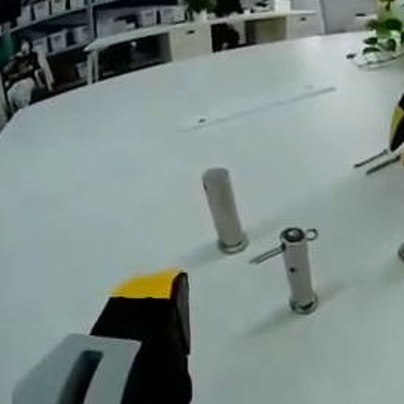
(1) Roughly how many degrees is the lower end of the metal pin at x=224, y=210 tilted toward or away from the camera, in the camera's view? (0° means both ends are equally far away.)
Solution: away from the camera by 36 deg
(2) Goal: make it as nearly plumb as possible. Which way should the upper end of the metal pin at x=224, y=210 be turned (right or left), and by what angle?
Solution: turn it left by 1 deg
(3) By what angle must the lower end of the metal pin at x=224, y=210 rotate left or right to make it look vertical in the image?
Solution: turn it left by 14 deg
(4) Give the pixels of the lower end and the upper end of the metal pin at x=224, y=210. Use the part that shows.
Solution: x=235, y=252 and x=214, y=168
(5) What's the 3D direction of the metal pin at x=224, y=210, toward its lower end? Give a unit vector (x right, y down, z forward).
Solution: x=0.22, y=0.81, z=0.54
